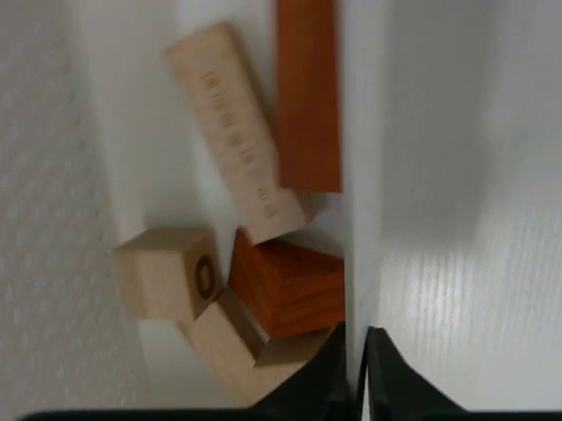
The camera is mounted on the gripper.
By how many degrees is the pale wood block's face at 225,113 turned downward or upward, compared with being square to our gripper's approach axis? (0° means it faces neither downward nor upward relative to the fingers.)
30 degrees up.
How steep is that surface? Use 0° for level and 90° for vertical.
6 degrees.
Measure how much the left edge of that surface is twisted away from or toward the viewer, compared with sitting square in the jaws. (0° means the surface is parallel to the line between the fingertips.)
12 degrees away.
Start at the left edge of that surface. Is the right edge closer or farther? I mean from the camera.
Closer.
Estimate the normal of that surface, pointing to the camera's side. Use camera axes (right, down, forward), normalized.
[-0.36, 0.18, -0.91]
